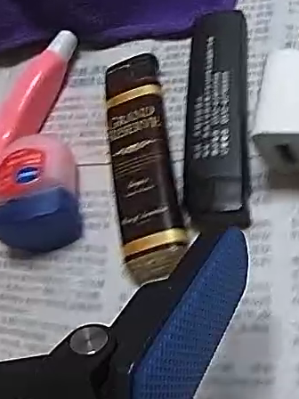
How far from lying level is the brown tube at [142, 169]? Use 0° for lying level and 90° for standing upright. 0°.
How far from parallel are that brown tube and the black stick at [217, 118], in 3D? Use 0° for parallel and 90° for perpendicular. 11°.
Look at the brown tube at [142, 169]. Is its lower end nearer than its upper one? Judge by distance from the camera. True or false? True.
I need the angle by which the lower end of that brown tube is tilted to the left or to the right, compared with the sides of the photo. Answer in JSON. {"direction": "right", "degrees": 7}
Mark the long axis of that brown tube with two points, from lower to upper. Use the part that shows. [161, 282] and [132, 54]
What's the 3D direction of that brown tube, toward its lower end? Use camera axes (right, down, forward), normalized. [0.12, 0.88, -0.46]
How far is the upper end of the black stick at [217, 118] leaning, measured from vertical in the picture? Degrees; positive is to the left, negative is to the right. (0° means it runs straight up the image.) -1
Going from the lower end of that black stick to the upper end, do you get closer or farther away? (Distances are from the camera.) Farther away.
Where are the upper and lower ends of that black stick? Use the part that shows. [221, 10] and [218, 227]
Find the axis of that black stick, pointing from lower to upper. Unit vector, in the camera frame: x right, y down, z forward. [0.05, -0.92, 0.39]
